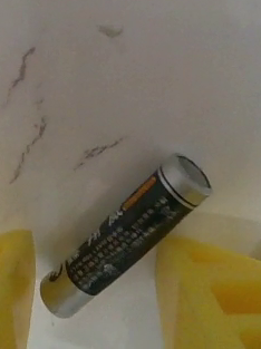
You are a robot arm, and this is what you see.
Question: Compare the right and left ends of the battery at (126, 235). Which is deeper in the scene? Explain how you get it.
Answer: Ends: right (197, 165); left (49, 310)
Axis, left to right (right, down, forward): (0.63, -0.66, -0.41)
Result: left

